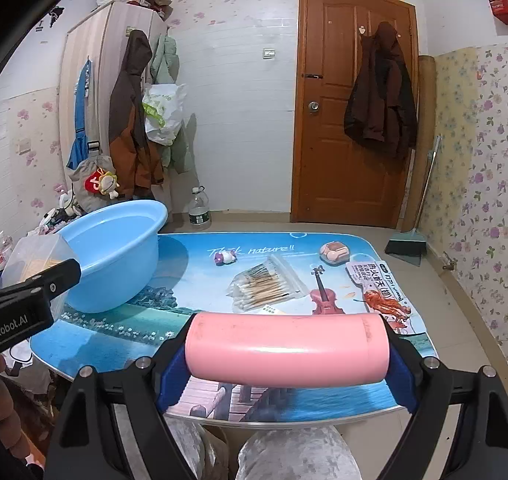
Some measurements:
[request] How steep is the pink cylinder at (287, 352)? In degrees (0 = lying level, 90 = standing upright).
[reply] 2 degrees
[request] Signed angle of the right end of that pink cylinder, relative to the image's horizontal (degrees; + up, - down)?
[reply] -1
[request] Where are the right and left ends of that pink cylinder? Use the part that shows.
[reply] (389, 347) and (184, 344)
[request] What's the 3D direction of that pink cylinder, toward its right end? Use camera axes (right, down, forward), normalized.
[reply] [0.98, 0.00, -0.17]
